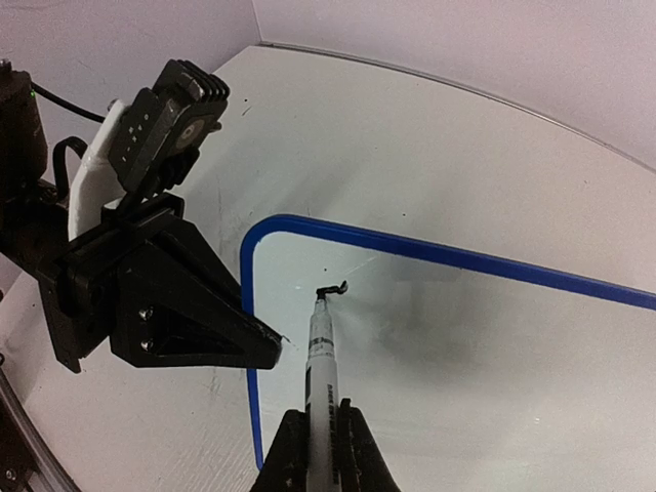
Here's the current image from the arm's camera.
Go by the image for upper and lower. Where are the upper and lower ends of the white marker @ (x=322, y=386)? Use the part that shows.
(x=320, y=281) and (x=324, y=491)
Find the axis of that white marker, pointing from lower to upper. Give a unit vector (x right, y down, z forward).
[-0.03, -0.38, 0.92]
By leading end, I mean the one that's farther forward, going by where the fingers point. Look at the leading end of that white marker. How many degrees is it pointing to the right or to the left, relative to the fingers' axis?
0°
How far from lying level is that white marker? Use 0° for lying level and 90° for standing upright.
36°
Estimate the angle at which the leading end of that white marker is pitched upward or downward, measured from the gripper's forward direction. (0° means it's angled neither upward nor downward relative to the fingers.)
Down by 4°
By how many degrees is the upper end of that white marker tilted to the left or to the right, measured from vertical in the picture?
Left by 1°
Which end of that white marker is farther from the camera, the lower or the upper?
Upper
